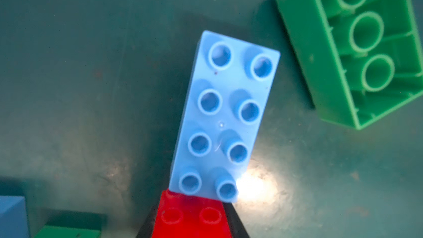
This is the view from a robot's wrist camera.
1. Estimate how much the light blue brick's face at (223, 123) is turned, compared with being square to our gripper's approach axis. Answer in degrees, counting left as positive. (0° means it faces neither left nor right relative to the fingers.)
-1
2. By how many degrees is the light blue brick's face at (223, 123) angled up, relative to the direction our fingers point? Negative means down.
17
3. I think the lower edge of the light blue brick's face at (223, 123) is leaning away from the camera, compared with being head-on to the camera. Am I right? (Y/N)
Y
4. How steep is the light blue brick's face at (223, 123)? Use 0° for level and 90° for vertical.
2°.
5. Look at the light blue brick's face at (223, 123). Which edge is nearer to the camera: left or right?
The left edge.
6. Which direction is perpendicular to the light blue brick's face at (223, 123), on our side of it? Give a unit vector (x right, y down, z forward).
(0.17, 0.20, -0.96)
